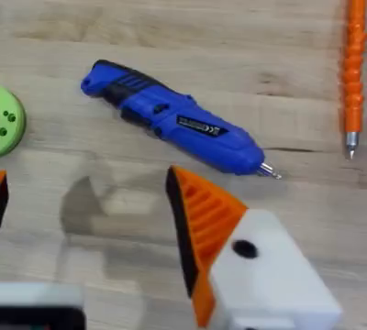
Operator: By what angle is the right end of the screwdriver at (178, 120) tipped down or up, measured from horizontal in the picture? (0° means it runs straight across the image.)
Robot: Down by 30 degrees.
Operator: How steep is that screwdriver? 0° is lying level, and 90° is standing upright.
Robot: 3 degrees.
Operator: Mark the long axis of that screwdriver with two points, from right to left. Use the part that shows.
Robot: (279, 179) and (89, 68)
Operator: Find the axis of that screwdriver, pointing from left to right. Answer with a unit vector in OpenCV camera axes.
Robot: x=0.84, y=0.54, z=0.07
